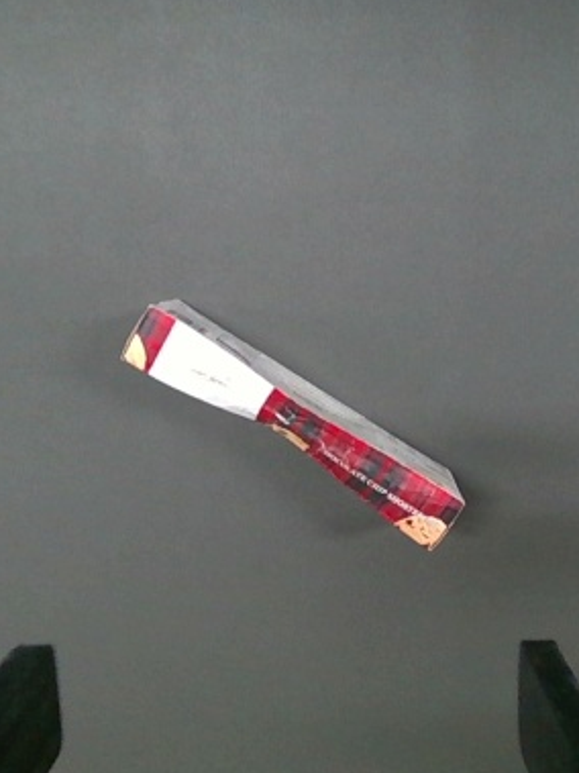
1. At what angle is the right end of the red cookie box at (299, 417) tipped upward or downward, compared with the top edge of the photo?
down by 33 degrees
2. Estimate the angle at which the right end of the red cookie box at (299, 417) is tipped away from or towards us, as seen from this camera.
away by 3 degrees
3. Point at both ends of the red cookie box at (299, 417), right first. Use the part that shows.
(456, 518) and (141, 315)
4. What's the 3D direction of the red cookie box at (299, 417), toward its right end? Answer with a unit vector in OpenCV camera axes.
[0.84, 0.54, 0.03]
